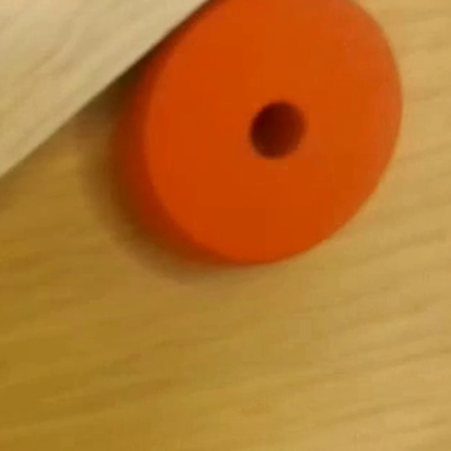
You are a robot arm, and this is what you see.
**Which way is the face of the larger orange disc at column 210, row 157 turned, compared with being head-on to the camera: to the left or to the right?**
right

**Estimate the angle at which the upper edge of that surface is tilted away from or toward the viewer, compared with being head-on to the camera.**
3° toward

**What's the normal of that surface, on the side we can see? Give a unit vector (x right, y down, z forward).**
x=0.41, y=0.11, z=-0.91

